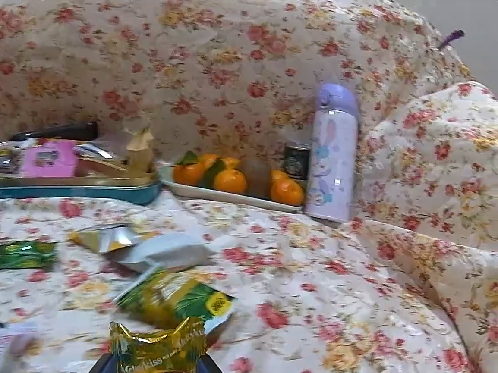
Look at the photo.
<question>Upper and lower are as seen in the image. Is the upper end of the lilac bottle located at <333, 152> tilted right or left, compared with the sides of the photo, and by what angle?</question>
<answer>5° right</answer>
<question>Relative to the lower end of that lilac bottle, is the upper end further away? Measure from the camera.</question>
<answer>Yes</answer>
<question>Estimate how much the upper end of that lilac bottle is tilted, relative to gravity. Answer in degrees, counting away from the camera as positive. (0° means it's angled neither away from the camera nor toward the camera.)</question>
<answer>19</answer>
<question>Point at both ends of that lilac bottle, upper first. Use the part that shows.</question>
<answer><336, 83> and <325, 220></answer>
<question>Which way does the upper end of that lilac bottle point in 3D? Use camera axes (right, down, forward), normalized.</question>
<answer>(0.14, -0.99, 0.07)</answer>
